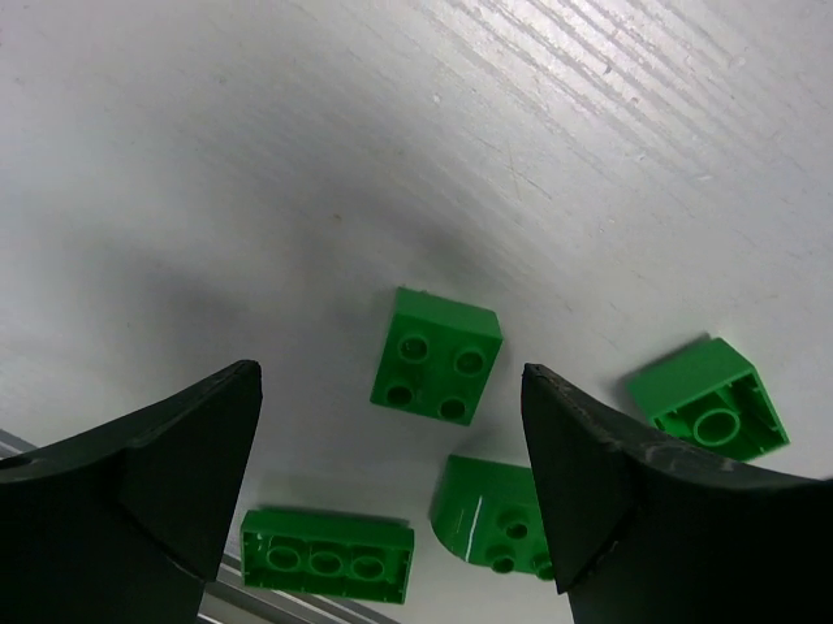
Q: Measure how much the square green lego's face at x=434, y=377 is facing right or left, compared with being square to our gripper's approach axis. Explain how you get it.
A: Normal (right, down, forward): (-0.03, 0.38, -0.93)
Fingers: (0.00, -0.77, 0.64)
Result: 3 degrees left
